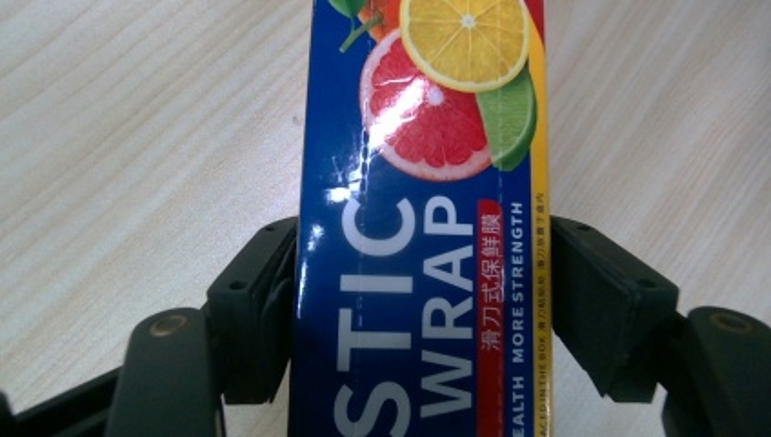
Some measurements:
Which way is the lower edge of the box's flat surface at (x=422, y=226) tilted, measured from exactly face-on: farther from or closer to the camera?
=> closer
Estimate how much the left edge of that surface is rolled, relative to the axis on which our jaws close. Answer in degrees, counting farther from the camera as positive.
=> -3
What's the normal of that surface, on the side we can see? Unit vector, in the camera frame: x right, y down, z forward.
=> x=0.05, y=-0.17, z=-0.98
